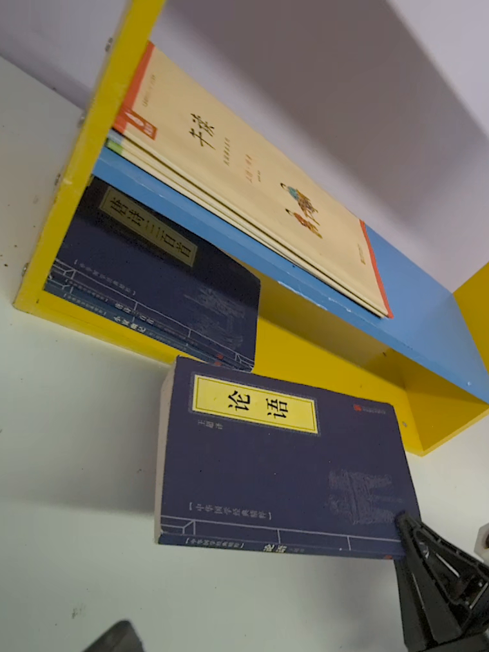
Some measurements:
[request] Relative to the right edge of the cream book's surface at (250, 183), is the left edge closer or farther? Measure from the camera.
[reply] closer
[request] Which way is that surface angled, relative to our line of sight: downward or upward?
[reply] up
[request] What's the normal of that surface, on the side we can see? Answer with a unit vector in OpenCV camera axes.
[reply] [0.55, -0.60, -0.58]
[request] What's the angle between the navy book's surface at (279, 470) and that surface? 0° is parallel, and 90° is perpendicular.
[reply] 12 degrees
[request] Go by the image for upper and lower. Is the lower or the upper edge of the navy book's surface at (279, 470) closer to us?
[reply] lower
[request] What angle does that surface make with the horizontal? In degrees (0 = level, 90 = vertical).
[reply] 12 degrees
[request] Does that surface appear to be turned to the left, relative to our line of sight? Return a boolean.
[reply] false
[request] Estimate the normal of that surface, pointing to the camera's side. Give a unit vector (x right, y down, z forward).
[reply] [0.37, -0.62, -0.69]
